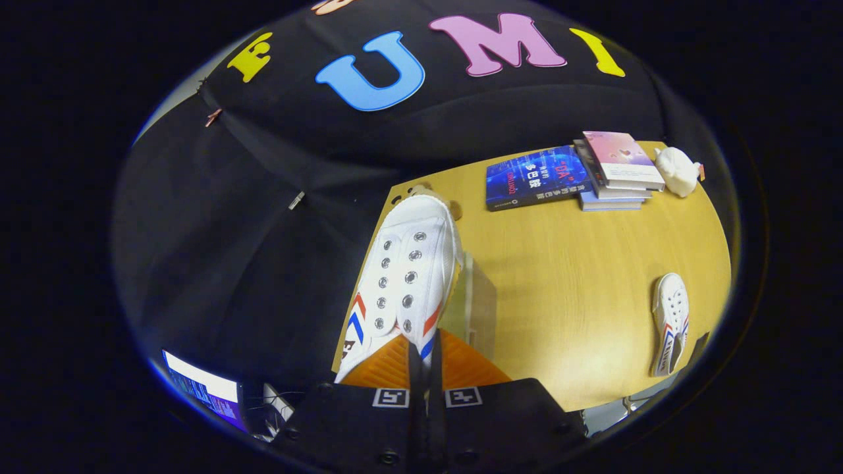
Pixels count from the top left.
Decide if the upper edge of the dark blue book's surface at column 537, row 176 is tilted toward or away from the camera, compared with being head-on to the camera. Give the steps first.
Normal (right, down, forward): [-0.62, -0.51, -0.60]
Result: away
